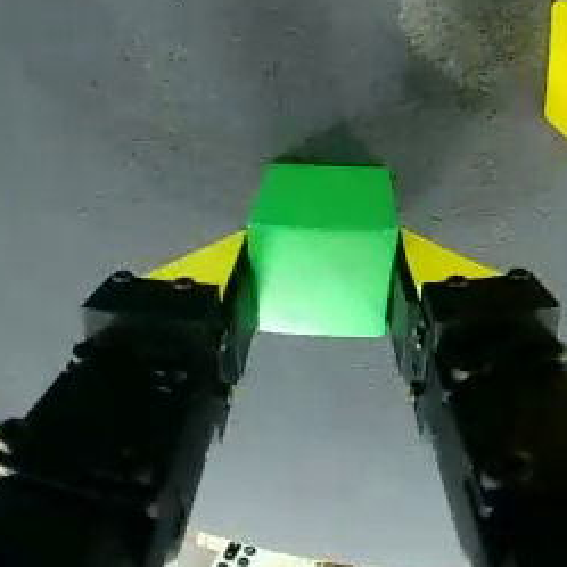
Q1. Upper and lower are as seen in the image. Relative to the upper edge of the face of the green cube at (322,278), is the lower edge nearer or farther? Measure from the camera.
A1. farther

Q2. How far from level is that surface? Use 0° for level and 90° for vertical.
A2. 3 deg

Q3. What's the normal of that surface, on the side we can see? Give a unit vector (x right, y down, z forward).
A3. x=-0.15, y=0.59, z=-0.79

